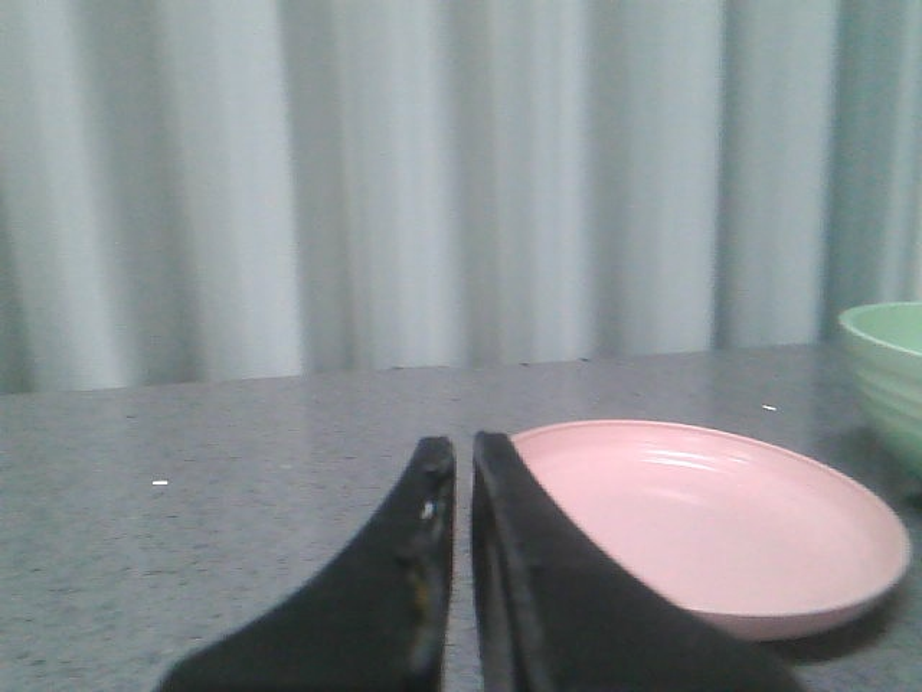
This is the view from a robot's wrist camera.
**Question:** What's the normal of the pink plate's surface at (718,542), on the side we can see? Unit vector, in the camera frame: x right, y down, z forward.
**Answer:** x=-0.02, y=-0.97, z=-0.26

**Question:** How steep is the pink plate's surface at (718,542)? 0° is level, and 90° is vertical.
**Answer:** 2°

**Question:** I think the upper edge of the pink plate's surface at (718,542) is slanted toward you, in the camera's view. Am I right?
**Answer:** no

